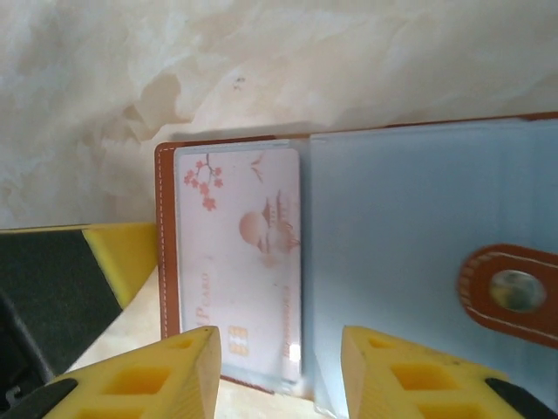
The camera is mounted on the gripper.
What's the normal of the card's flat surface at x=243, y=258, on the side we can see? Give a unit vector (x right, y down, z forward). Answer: x=-0.45, y=0.08, z=-0.89
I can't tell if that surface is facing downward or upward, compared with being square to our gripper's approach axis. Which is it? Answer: up
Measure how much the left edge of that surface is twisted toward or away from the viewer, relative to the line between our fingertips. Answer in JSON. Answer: {"direction": "away", "degrees": 27}
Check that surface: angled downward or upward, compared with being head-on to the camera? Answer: down
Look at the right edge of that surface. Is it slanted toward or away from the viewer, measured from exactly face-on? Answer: toward
